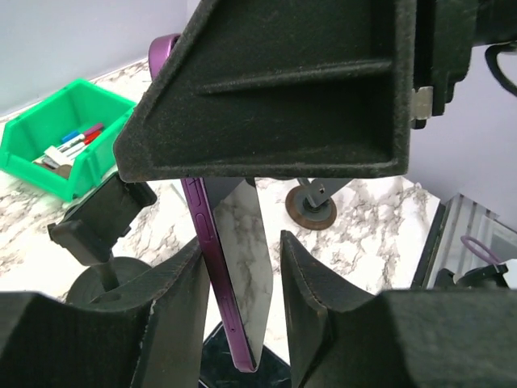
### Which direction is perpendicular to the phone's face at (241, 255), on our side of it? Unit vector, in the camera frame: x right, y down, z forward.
(0.97, -0.10, -0.22)

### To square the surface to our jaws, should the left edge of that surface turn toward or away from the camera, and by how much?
Turn it 76° away from the camera

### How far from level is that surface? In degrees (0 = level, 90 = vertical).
64°

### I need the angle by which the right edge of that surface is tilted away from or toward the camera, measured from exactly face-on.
73° away from the camera

